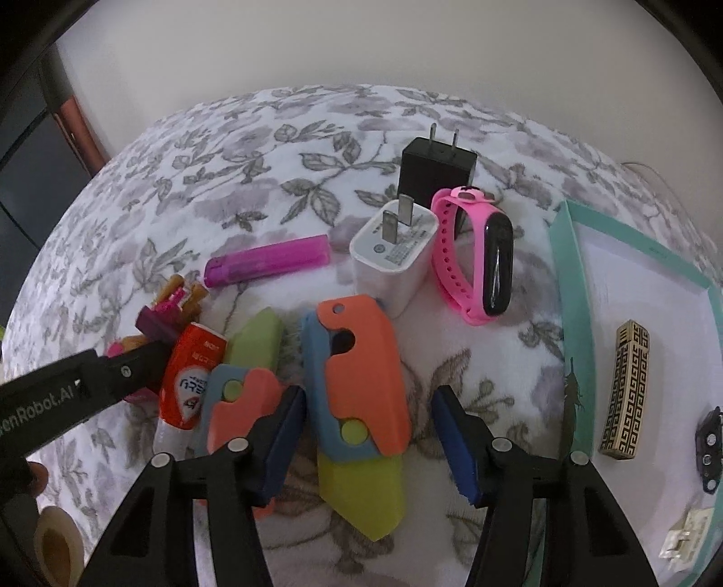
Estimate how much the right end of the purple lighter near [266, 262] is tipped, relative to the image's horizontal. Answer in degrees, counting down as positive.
-12
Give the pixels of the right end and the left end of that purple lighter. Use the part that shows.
[331, 250] and [202, 276]
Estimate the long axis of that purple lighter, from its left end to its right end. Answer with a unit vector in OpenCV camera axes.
x=0.99, y=-0.15, z=0.02
